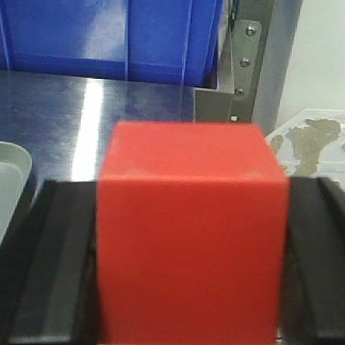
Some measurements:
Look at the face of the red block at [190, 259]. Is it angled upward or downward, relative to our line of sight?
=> down
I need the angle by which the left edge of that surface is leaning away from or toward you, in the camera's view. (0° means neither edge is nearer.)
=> toward by 7 degrees
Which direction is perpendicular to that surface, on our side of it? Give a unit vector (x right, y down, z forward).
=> x=0.07, y=0.53, z=-0.84
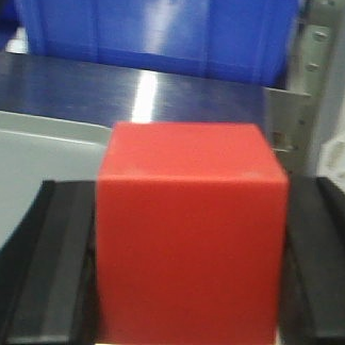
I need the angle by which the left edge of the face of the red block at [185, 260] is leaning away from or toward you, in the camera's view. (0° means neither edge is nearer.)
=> toward by 5 degrees
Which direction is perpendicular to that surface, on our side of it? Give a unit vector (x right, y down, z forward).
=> x=0.05, y=0.43, z=-0.90
